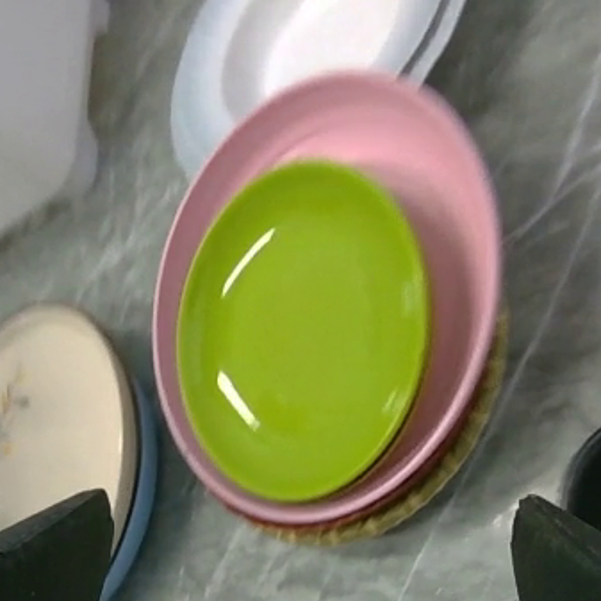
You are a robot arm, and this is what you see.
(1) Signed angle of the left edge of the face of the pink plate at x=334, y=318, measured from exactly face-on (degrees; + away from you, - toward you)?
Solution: 41
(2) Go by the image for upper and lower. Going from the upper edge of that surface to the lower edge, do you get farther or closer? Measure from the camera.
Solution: closer
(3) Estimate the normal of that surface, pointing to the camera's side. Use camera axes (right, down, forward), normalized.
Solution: [-0.69, -0.19, -0.70]
